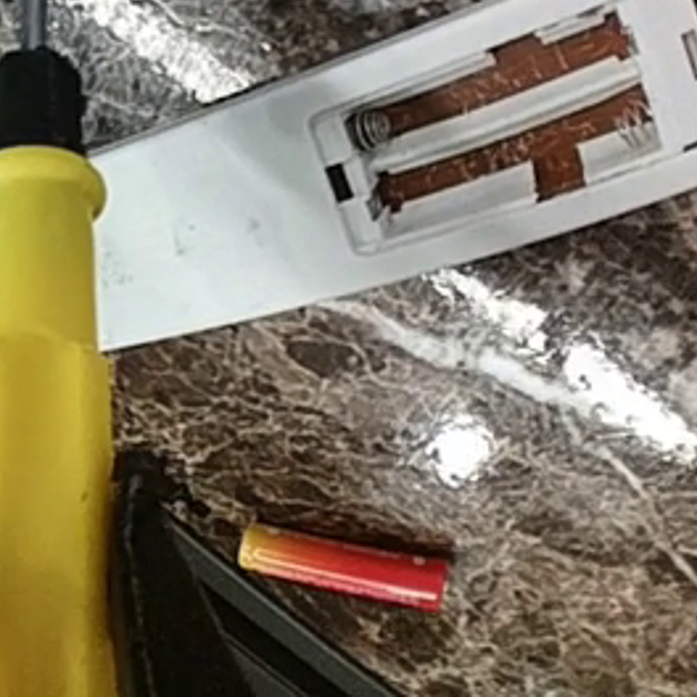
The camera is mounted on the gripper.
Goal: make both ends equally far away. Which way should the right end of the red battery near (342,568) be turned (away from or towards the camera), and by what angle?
Turn it 9° away from the camera.
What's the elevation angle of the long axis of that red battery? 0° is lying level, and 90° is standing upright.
1°.
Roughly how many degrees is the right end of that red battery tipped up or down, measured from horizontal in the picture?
11° down.
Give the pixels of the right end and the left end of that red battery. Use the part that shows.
(445,586) and (240,546)
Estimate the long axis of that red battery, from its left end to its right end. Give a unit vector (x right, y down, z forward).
(0.97, 0.14, -0.20)
